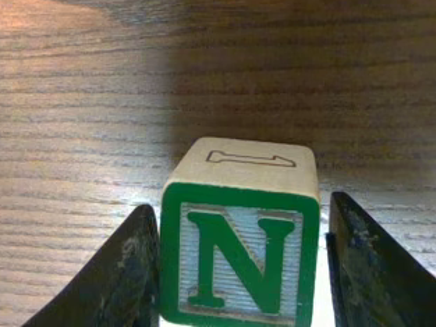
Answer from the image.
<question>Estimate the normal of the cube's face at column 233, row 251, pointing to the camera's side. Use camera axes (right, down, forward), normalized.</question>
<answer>(-0.15, 0.25, -0.96)</answer>
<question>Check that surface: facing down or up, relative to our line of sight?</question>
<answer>Down</answer>
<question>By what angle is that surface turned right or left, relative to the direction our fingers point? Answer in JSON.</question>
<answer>{"direction": "left", "degrees": 7}</answer>
